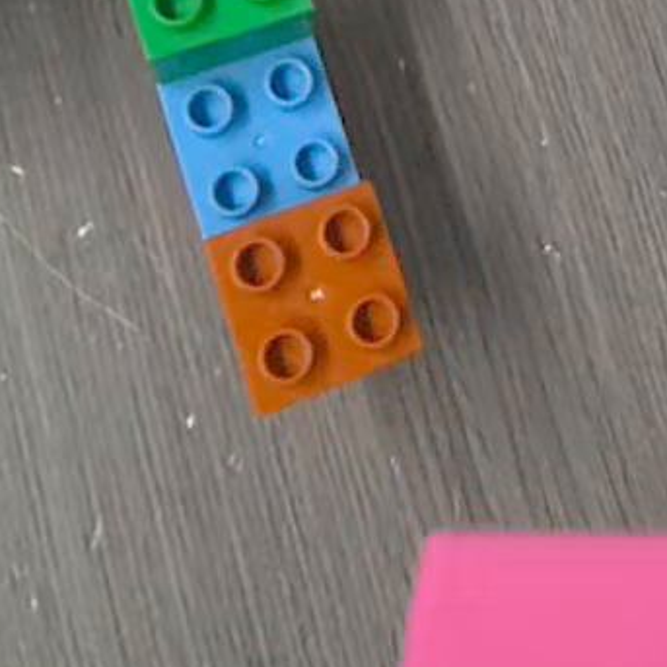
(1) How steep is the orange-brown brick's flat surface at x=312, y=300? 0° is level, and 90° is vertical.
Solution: 3 degrees.
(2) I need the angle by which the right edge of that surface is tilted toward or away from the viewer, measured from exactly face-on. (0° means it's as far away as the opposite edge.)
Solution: Away by 3 degrees.
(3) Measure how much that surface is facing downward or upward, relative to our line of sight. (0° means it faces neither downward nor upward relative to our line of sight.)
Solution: Up by 5 degrees.
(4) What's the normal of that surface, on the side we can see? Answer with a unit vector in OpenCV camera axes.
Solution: [0.06, -0.06, -1.00]
